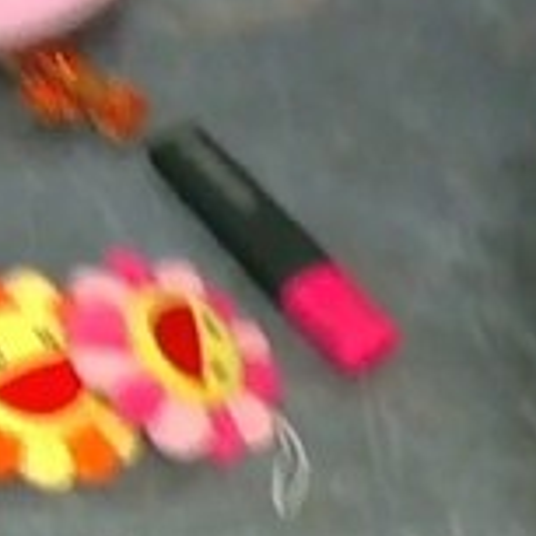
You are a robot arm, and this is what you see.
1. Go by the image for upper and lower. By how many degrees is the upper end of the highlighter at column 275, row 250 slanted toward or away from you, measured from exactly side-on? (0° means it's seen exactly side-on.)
Away by 27 deg
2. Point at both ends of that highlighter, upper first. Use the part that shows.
column 162, row 129 and column 379, row 361
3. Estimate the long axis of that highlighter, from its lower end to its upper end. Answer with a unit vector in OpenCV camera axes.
[-0.61, -0.66, 0.44]
